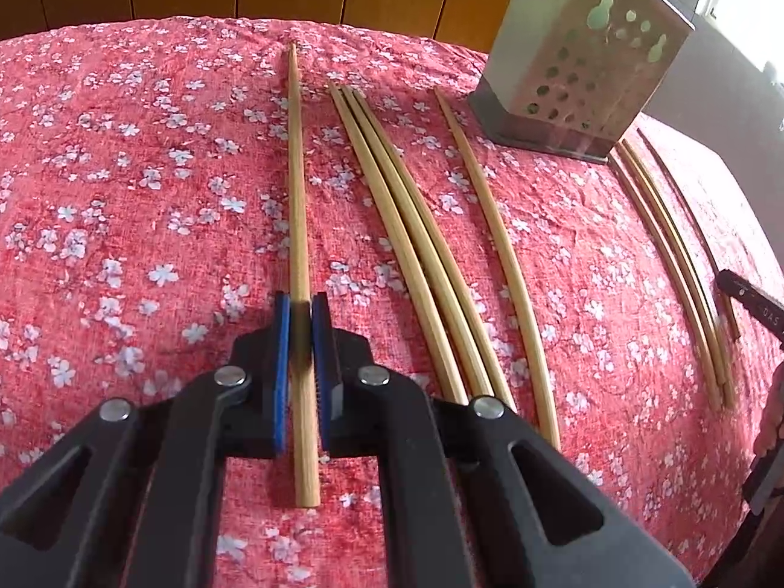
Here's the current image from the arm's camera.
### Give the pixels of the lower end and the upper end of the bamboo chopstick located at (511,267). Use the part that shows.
(552,451) and (436,90)

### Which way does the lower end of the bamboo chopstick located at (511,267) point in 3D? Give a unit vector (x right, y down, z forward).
x=0.14, y=0.90, z=-0.42

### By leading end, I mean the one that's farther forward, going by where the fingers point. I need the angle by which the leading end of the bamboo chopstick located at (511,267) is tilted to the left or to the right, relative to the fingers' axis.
0°

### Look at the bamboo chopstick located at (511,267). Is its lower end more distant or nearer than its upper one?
nearer

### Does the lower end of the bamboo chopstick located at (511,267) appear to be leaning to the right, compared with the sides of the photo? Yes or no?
yes

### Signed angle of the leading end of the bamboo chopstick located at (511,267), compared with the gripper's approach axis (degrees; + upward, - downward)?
36

